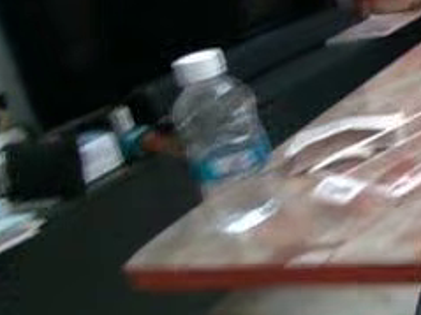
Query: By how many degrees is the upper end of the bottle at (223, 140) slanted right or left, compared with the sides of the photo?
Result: left by 20°
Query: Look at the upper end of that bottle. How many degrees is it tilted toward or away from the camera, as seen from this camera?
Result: toward by 8°
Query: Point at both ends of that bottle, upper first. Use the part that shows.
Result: (192, 53) and (254, 227)
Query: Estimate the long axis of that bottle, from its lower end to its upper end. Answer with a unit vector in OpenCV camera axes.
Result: [-0.33, -0.93, -0.16]
